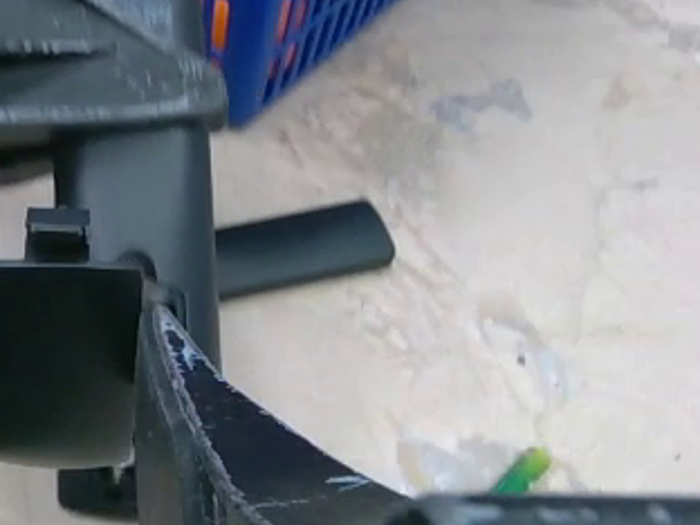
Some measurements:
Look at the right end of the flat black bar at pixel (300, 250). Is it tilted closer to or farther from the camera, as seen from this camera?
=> Farther from the camera.
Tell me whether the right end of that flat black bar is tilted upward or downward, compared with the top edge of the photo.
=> Upward.
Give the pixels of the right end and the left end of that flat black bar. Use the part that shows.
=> (389, 227) and (214, 271)
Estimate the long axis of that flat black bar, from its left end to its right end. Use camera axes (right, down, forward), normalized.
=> (0.90, -0.24, 0.36)
